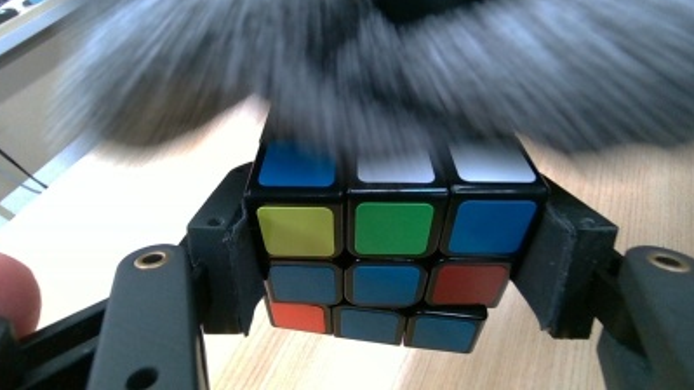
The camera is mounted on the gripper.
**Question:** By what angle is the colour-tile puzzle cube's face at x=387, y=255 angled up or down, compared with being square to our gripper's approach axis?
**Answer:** down by 14°

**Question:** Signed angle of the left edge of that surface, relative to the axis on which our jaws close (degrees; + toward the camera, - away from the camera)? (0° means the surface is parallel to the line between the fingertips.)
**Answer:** -2

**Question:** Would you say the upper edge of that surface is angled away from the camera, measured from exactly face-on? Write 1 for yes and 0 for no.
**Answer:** 0

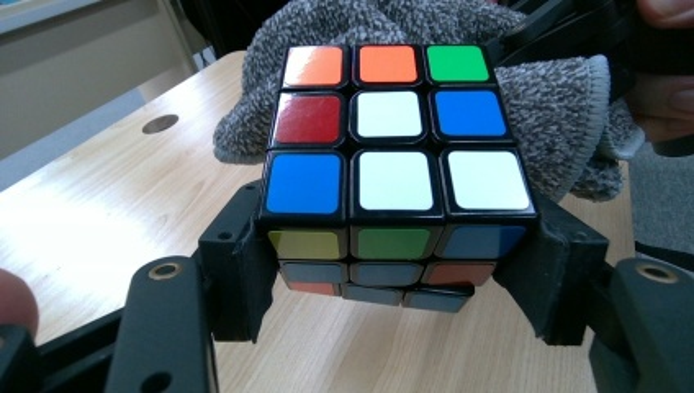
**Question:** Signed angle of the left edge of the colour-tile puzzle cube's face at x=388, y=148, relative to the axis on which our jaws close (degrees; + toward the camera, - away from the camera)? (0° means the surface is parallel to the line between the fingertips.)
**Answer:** -1

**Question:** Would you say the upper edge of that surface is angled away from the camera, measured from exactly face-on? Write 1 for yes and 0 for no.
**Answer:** 1

